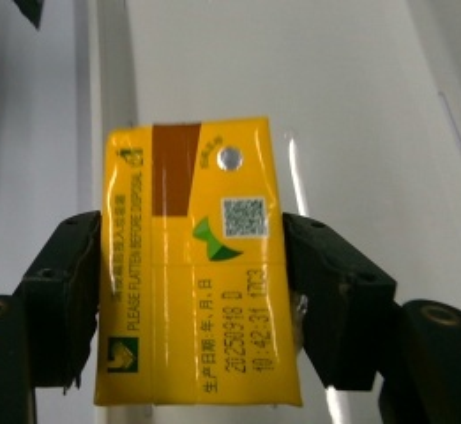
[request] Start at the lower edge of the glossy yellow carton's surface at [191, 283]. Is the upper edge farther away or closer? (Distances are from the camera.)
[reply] farther away
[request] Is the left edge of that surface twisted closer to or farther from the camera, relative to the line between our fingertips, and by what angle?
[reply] 5° farther
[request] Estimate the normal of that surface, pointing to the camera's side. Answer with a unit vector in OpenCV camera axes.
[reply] x=0.11, y=-0.32, z=-0.94
